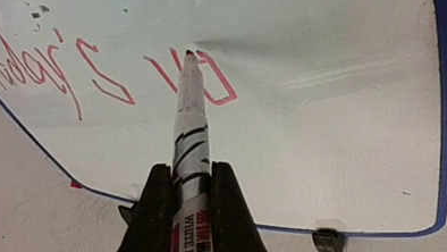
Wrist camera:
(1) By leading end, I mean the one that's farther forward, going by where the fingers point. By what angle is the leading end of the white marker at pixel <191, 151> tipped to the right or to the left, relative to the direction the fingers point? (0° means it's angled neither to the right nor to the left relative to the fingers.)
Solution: 0°
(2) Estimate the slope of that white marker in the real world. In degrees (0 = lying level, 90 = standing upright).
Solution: 28°
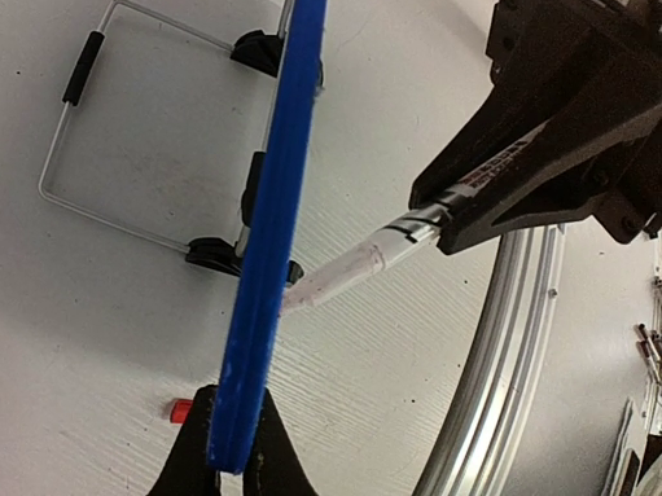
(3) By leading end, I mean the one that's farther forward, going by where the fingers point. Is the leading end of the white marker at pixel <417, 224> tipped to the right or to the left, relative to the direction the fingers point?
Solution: right
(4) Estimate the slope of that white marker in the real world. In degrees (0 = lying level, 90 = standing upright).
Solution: 24°
